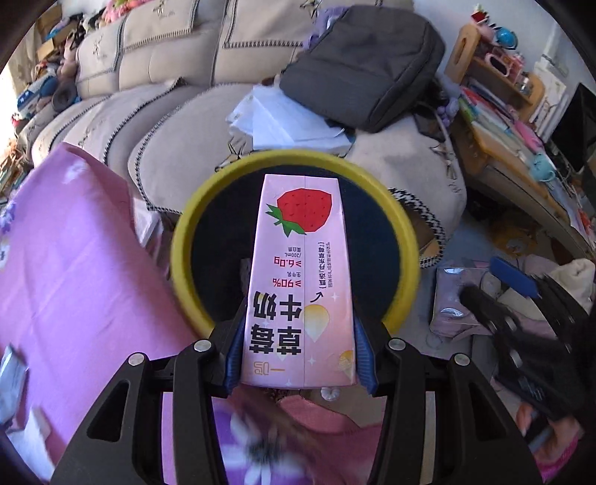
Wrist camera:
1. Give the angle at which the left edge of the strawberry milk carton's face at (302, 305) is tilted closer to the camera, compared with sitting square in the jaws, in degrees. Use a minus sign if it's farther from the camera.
2
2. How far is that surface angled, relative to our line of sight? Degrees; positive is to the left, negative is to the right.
-5
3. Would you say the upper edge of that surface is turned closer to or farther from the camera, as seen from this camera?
Farther
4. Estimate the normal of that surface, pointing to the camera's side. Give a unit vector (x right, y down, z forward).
[0.06, -0.54, -0.84]
